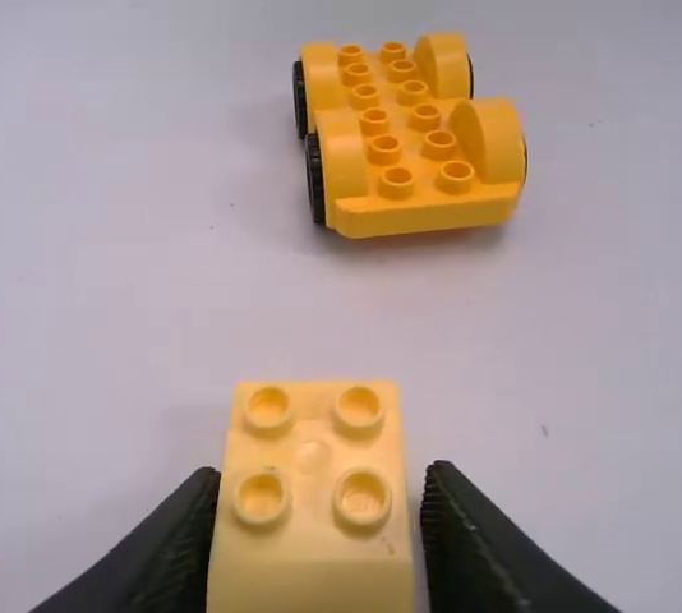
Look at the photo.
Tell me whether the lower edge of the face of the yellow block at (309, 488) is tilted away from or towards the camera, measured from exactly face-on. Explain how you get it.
Normal (right, down, forward): (0.03, -0.59, -0.81)
Result: Towards

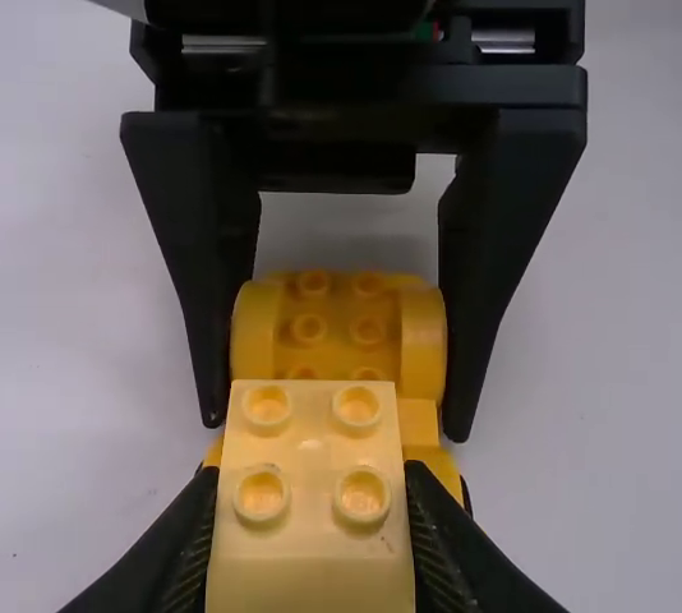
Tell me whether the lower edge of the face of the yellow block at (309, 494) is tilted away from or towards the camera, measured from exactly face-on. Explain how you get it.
Normal (right, down, forward): (0.01, -0.67, -0.74)
Result: Towards

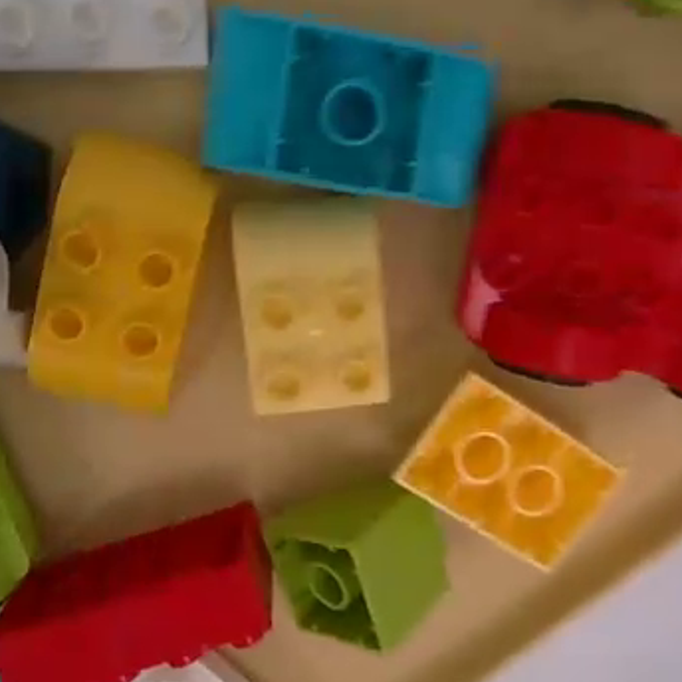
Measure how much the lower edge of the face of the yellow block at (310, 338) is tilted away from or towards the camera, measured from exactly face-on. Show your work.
Normal (right, down, forward): (0.07, 0.14, -0.99)
Result: Away by 8 degrees

